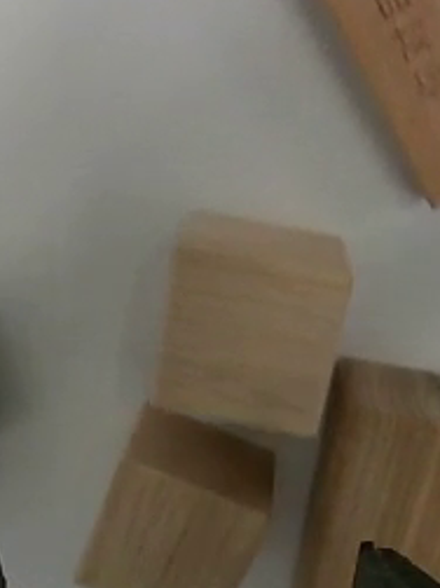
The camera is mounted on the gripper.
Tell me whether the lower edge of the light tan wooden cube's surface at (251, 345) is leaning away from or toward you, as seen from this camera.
Away

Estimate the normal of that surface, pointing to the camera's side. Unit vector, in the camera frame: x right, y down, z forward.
(-0.09, 0.24, -0.97)

